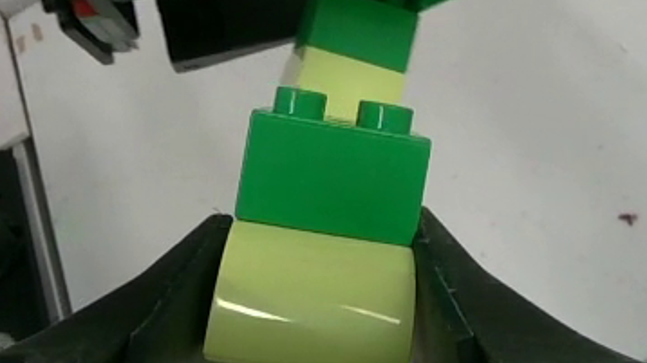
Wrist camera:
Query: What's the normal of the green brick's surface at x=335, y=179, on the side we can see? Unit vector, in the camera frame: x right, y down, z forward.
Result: [-0.03, -0.10, -0.99]
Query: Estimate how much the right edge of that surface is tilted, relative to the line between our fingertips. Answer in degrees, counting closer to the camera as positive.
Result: -1
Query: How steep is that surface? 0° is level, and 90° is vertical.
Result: 30°
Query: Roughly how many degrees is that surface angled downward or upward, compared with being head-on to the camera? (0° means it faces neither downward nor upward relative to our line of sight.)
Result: 6° upward
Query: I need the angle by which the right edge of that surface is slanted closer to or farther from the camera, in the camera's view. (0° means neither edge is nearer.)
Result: 1° closer to the camera
